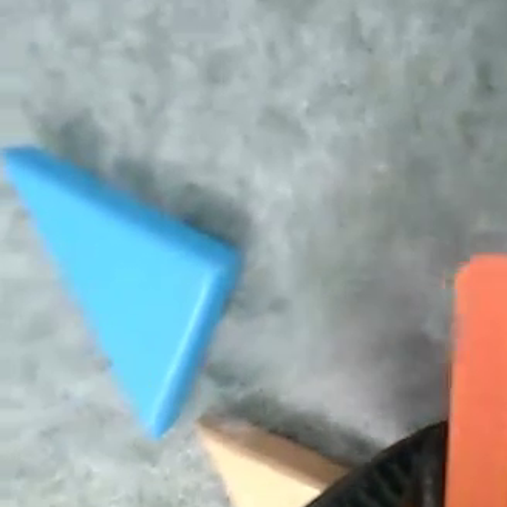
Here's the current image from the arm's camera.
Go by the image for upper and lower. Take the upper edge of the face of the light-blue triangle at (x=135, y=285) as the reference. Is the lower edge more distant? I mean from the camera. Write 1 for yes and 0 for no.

1

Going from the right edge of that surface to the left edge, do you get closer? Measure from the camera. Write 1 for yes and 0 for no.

0

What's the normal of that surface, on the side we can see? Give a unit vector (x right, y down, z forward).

[-0.38, 0.27, -0.88]

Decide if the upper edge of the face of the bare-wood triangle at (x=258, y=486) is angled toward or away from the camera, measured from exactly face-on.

toward

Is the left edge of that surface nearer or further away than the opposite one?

further away

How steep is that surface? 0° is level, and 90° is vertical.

7°

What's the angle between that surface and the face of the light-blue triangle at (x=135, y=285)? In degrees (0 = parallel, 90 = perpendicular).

6°

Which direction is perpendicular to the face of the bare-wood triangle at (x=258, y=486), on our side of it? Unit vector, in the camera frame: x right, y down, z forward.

[-0.46, 0.30, -0.84]

